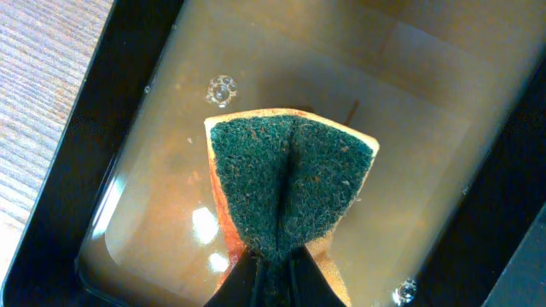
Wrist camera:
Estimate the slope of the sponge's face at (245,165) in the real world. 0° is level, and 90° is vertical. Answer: 14 deg
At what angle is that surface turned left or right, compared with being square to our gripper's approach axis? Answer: Right by 6 deg
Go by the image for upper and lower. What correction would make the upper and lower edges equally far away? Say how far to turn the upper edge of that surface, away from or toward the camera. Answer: Turn it toward the camera by 4 deg
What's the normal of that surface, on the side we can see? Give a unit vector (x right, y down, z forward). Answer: [0.08, -0.12, -0.99]
